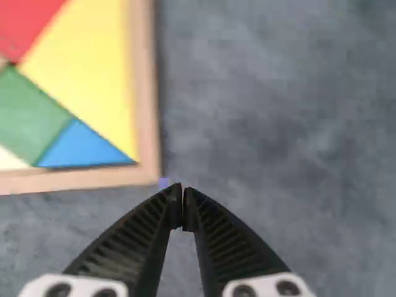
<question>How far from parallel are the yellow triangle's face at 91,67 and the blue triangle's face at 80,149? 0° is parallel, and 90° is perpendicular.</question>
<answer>1 degree</answer>
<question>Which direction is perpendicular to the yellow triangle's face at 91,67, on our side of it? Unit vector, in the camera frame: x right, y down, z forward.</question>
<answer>(0.05, 0.30, -0.95)</answer>
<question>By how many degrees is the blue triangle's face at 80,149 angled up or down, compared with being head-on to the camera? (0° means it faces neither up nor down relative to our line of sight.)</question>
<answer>down by 19 degrees</answer>
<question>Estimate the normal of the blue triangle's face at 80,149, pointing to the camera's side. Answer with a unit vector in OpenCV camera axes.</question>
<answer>(0.06, 0.31, -0.95)</answer>
